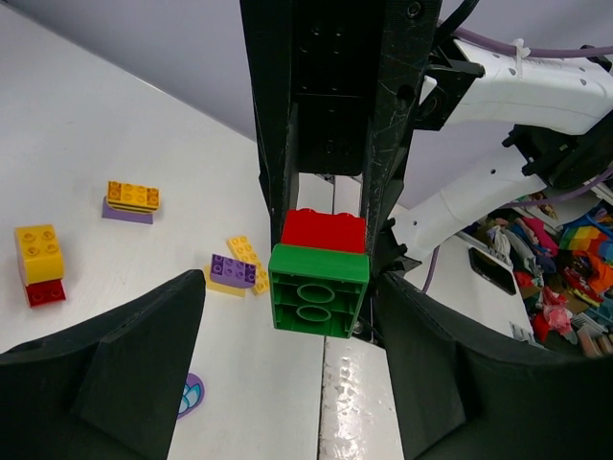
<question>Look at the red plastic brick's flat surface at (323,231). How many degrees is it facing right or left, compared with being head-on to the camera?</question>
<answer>6 deg right</answer>
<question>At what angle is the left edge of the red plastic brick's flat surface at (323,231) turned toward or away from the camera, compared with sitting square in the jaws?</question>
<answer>2 deg toward</answer>
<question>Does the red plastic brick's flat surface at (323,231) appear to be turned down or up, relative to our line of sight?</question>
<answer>up</answer>
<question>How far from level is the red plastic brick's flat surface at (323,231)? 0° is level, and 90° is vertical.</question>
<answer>29 deg</answer>
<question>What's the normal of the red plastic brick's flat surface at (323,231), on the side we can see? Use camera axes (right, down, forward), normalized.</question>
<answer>(0.04, -0.70, -0.71)</answer>
